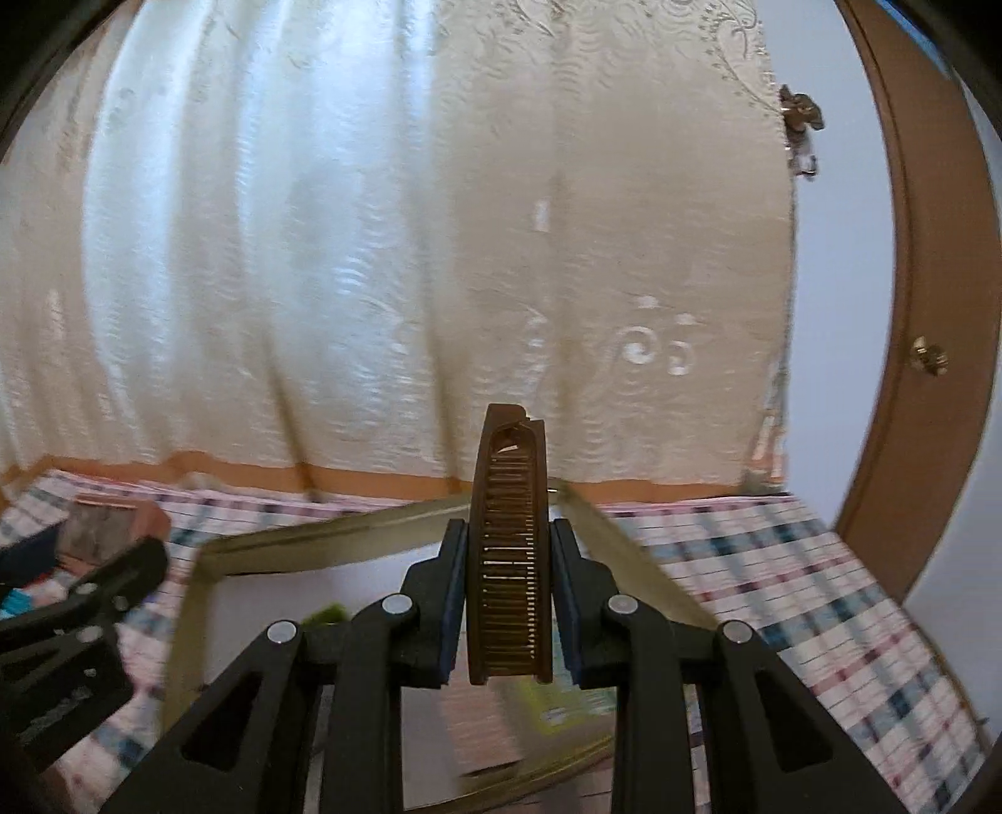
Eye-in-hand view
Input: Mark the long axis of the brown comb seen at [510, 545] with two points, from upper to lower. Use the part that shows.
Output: [511, 404] and [508, 684]
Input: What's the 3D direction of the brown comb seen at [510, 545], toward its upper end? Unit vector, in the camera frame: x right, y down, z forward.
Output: x=0.02, y=-0.73, z=0.68
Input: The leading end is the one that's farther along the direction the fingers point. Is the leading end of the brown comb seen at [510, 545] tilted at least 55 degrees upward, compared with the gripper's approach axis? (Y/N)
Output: N
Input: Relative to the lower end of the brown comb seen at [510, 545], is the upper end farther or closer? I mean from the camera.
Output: farther
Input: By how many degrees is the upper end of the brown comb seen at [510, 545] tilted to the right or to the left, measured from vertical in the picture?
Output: to the right by 1 degree
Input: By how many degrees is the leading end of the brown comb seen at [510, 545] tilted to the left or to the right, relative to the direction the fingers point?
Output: to the right by 1 degree
